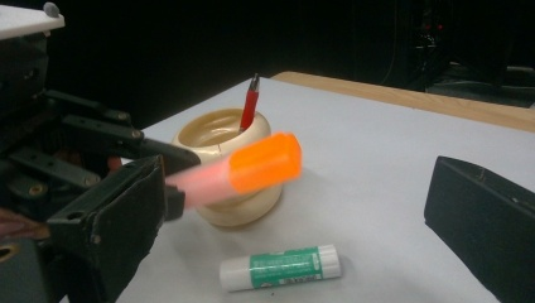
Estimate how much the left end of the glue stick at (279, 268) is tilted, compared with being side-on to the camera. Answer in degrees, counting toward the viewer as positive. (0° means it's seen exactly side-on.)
-7
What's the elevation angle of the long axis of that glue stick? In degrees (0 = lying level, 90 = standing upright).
1 degree.
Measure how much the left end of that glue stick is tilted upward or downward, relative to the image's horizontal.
8 degrees down.
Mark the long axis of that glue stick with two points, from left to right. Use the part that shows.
(219, 276) and (338, 260)
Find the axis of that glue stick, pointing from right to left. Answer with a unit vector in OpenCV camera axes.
[-0.98, 0.17, 0.09]
